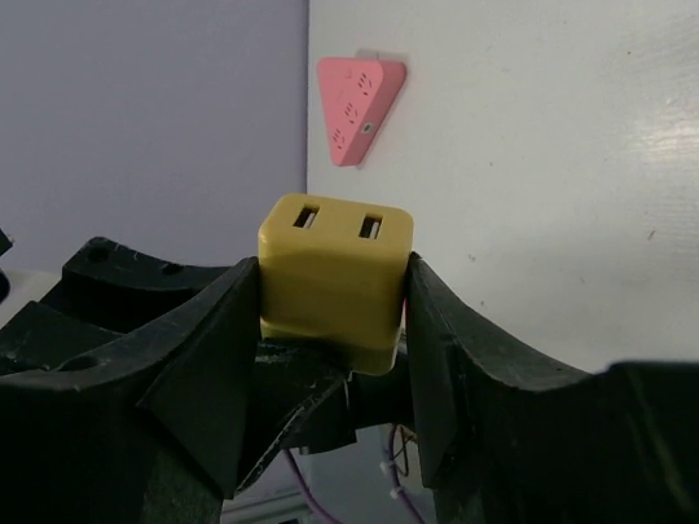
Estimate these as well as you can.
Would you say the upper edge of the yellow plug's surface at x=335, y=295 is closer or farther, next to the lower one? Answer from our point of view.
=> Closer.
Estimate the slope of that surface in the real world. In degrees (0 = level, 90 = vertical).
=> 55 degrees.
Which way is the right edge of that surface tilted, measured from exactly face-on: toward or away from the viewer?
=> Toward.
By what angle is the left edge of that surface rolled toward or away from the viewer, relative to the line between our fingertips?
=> Away by 10 degrees.
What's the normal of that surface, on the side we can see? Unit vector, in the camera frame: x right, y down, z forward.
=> x=-0.19, y=0.46, z=-0.87
